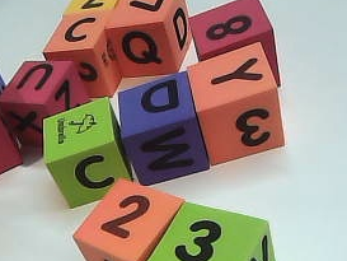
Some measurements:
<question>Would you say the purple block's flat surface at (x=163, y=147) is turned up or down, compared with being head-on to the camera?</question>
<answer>Down.</answer>
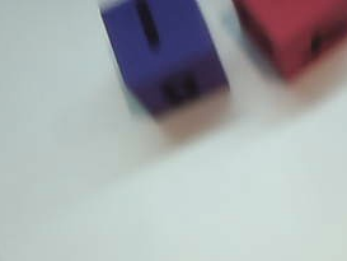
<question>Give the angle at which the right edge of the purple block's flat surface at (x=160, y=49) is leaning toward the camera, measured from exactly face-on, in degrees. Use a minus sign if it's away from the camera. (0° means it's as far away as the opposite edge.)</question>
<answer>19</answer>
